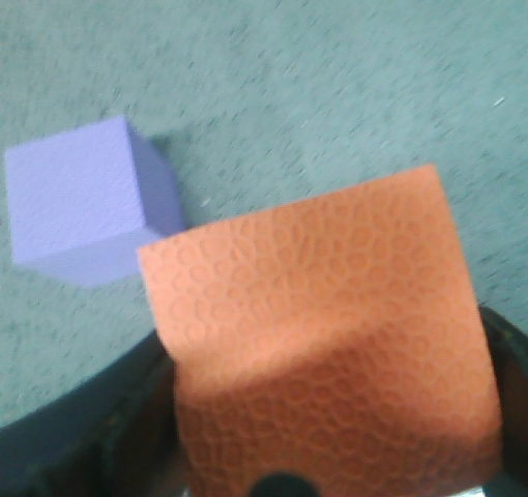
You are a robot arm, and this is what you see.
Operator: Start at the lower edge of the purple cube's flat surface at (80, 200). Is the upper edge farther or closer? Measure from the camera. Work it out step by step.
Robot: Normal (right, down, forward): x=-0.23, y=-0.27, z=-0.94
Result: Farther.
